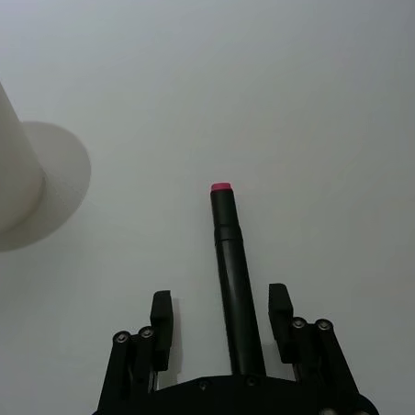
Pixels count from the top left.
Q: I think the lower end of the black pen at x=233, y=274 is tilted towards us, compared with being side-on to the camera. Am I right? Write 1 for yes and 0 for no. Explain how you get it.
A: Ends: lower x=247, y=377; upper x=220, y=182
Axis, upper to lower (right, down, forward): [0.10, 0.86, -0.49]
Result: 1
